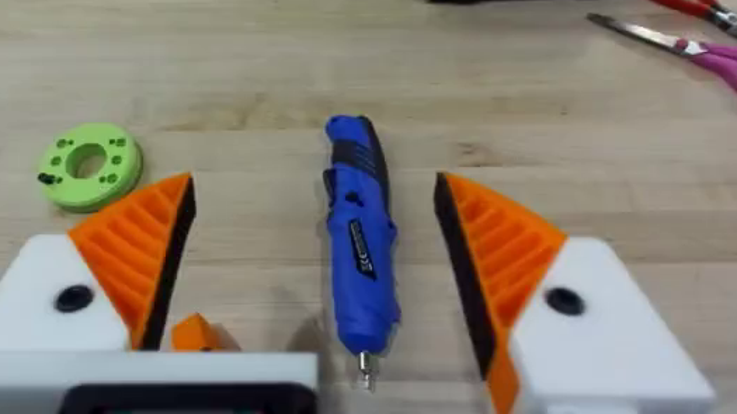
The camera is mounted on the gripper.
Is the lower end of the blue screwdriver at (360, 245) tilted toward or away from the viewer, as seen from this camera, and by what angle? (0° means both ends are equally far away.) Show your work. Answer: Ends: lower (367, 389); upper (354, 114)
Axis, upper to lower (right, down, forward): [0.04, 0.90, -0.43]
Result: Toward the viewer by 23°.
